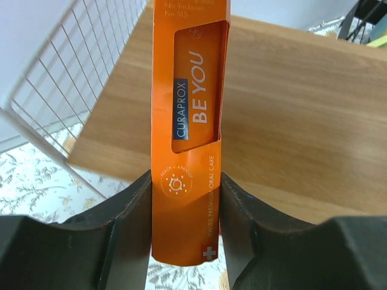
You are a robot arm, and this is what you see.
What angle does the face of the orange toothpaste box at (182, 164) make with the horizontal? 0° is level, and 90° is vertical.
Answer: 25 degrees
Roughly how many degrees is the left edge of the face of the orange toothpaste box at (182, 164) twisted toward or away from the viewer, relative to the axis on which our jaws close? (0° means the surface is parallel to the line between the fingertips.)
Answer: 6 degrees toward the viewer
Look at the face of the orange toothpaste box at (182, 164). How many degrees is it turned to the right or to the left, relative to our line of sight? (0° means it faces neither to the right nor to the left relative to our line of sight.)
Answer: 4 degrees to the right
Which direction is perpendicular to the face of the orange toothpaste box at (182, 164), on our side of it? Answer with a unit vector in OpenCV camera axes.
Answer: (0.11, 0.02, -0.99)
